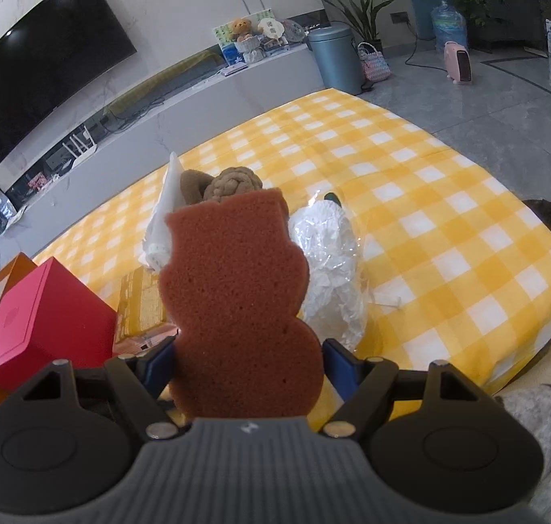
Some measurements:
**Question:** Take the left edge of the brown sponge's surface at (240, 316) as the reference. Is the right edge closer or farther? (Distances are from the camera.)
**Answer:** closer

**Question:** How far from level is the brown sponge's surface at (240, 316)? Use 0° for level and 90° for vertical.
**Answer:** 33°

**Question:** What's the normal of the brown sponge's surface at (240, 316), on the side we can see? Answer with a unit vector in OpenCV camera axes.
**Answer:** [-0.07, -0.18, -0.98]

